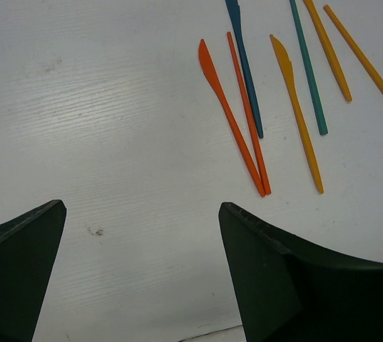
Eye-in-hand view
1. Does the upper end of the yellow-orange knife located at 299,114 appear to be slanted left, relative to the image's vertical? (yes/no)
yes
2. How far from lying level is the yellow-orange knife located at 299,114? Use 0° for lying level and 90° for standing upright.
1°
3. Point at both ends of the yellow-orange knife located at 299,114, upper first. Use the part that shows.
276,32 and 320,193
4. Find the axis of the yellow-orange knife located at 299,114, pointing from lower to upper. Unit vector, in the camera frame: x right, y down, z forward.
x=-0.26, y=-0.97, z=0.00
